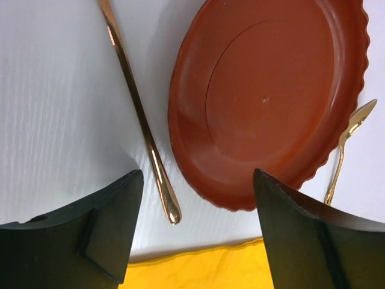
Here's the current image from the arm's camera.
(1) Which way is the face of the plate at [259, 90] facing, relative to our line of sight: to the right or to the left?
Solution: To the right
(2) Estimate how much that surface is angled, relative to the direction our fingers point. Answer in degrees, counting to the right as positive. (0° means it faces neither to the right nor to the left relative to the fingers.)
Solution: 30
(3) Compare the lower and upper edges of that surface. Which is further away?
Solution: The lower edge
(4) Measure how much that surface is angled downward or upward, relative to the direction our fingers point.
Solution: 25 degrees upward
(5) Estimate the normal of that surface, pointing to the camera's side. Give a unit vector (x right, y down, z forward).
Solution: [0.43, 0.37, -0.82]
